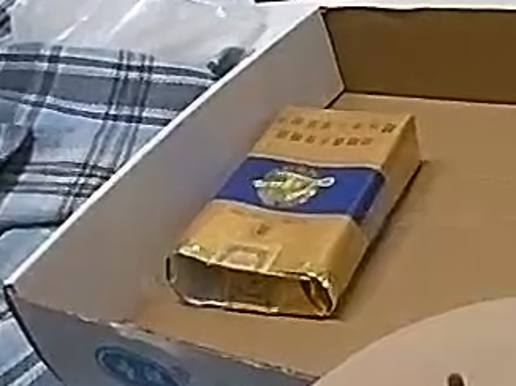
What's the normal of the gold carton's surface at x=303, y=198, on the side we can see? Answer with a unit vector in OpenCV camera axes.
[-0.22, -0.79, -0.57]
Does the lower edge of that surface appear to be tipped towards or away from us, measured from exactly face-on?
Towards
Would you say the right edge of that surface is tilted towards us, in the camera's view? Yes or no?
Yes
